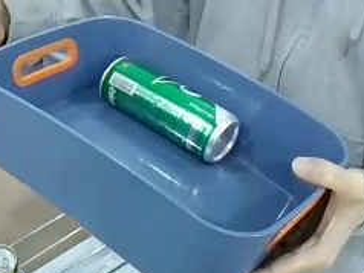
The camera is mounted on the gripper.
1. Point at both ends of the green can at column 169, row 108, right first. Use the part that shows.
column 234, row 144 and column 103, row 74
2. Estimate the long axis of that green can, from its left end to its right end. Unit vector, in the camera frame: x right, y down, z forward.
(0.79, 0.46, -0.41)
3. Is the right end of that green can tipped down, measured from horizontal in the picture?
yes
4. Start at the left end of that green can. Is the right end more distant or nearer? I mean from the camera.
nearer
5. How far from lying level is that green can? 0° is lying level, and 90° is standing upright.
1 degree
